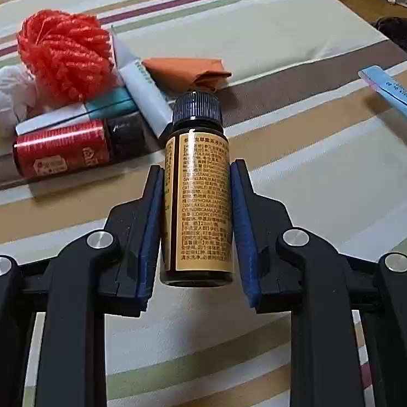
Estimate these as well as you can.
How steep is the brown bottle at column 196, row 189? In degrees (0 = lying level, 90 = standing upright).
8°
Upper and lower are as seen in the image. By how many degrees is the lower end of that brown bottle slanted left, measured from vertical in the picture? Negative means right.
0
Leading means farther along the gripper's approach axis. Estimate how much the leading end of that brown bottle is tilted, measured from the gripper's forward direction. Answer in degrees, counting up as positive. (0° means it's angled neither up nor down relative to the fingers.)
36
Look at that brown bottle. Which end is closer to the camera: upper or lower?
the lower end
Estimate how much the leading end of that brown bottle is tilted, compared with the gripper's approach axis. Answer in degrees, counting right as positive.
1
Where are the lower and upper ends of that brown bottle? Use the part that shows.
column 196, row 286 and column 197, row 91
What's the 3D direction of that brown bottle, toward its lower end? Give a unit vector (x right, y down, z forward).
x=0.00, y=0.94, z=-0.33
